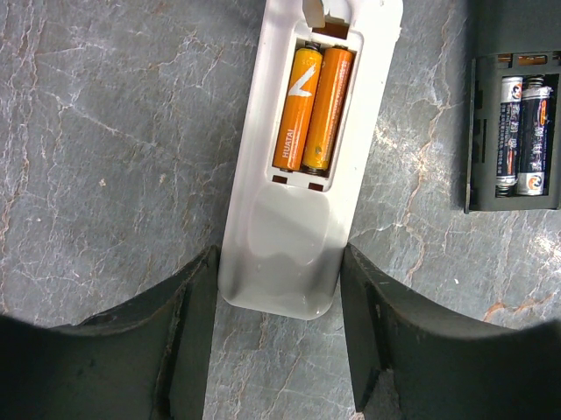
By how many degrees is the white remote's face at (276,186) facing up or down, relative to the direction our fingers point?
40° up
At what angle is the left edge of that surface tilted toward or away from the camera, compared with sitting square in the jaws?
1° away
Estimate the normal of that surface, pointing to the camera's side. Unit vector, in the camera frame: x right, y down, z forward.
x=-0.04, y=0.17, z=-0.99
